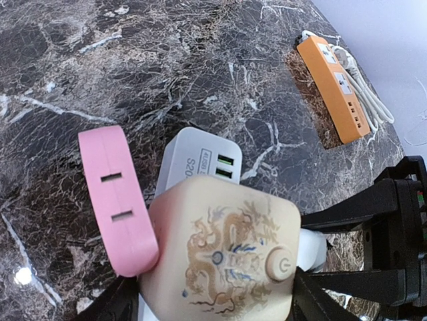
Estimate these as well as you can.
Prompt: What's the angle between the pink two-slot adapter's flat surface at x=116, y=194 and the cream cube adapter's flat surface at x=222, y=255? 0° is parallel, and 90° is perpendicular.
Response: 4 degrees

